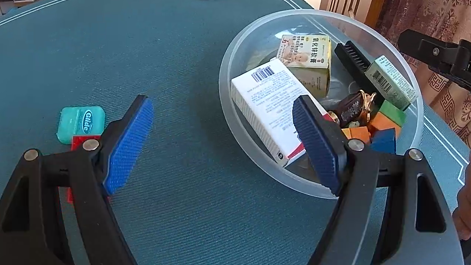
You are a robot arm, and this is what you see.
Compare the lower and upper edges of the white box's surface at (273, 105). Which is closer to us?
the lower edge
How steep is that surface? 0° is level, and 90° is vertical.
6°
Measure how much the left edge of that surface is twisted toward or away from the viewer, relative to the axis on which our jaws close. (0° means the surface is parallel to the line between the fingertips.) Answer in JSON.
{"direction": "away", "degrees": 3}
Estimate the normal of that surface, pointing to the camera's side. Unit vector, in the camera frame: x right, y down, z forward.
[0.02, -0.36, -0.93]
